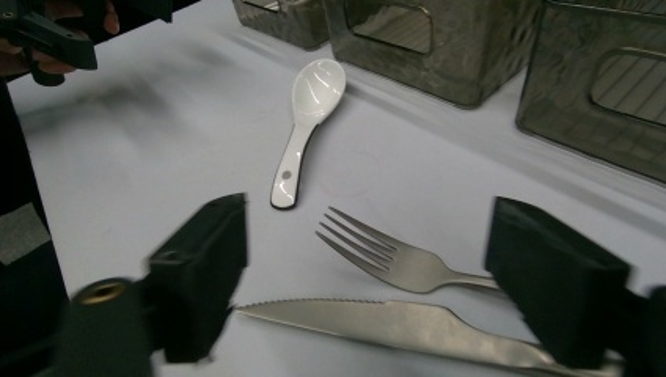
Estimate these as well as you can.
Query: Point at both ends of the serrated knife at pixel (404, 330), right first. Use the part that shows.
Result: (620, 371) and (238, 299)
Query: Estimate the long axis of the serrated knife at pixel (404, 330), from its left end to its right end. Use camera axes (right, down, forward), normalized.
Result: [0.95, 0.06, -0.31]
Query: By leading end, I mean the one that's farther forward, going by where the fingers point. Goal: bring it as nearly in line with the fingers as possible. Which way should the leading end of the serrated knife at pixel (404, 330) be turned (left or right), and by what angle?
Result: Turn it right by 71 degrees.
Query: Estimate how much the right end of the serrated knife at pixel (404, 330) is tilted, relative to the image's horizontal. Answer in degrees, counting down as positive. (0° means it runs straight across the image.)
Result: 11
